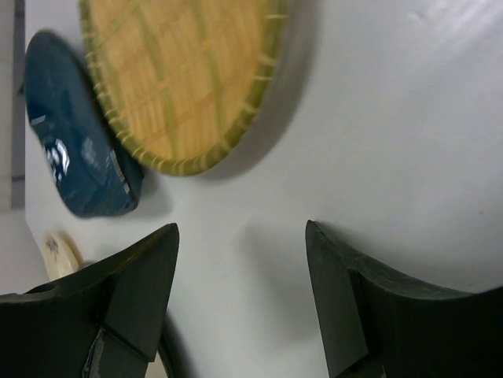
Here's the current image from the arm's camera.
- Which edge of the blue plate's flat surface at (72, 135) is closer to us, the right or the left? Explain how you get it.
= Normal (right, down, forward): (-0.65, 0.24, -0.72)
Result: the right edge
